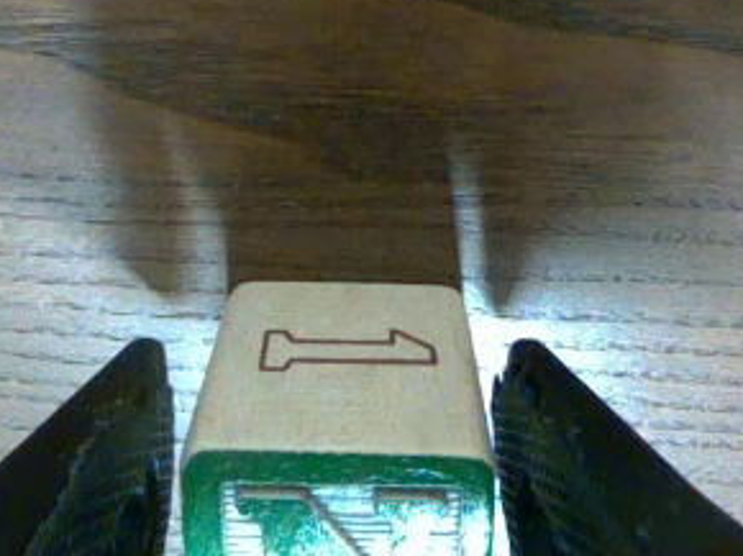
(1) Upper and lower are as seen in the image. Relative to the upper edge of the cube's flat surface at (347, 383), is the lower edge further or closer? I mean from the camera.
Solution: Closer
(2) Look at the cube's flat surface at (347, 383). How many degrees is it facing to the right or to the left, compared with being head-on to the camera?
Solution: 1 deg right
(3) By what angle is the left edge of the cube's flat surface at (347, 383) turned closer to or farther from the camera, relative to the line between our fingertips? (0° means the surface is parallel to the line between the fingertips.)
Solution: 1 deg farther
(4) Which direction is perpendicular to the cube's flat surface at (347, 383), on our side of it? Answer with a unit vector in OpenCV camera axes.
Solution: x=0.02, y=-0.83, z=-0.56
